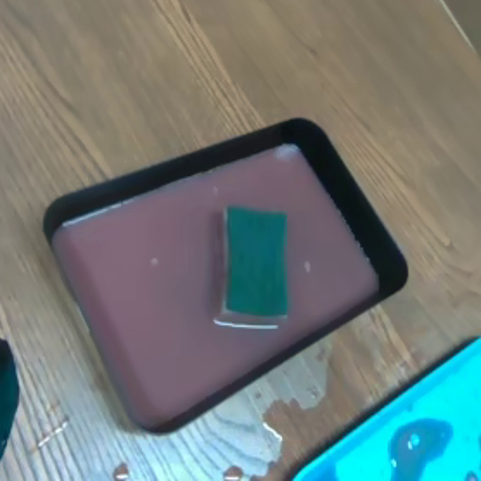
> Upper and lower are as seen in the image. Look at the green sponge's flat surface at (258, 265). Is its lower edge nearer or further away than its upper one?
Nearer
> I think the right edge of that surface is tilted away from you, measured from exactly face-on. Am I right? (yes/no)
Yes
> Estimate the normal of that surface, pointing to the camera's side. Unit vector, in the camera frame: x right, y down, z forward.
[0.23, -0.35, -0.91]
